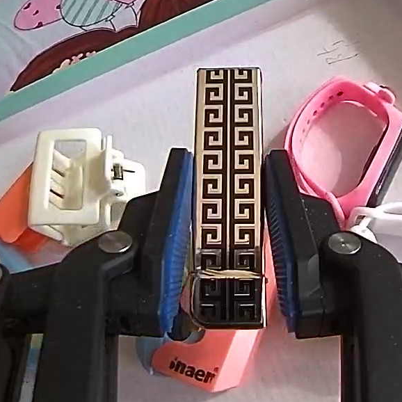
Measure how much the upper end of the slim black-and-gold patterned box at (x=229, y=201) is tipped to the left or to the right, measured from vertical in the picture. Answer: 2 deg right
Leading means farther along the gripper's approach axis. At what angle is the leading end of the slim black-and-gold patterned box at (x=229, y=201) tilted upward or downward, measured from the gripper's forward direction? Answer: 44 deg up
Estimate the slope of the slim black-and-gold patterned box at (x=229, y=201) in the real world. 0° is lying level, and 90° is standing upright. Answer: 12 deg
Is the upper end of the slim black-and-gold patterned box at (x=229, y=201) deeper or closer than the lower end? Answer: deeper
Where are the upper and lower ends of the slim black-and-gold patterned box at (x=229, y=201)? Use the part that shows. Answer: (x=232, y=66) and (x=224, y=334)
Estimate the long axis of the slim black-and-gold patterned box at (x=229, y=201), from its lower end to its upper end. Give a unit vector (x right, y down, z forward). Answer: [0.05, -0.98, 0.19]
